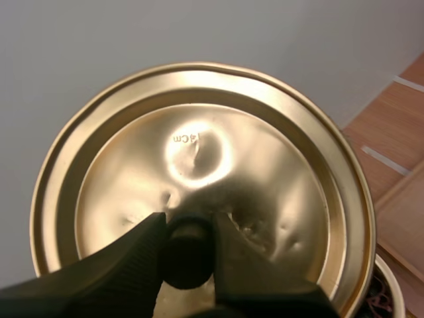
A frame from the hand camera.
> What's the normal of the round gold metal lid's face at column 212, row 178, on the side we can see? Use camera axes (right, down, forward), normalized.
(-0.03, 0.07, -1.00)
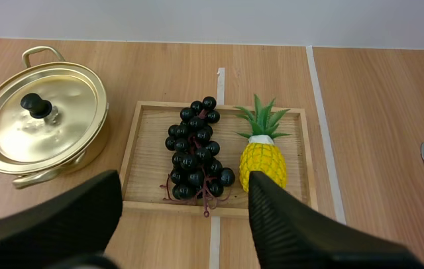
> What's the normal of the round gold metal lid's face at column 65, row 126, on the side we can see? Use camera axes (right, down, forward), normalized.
(0.01, -0.43, -0.90)
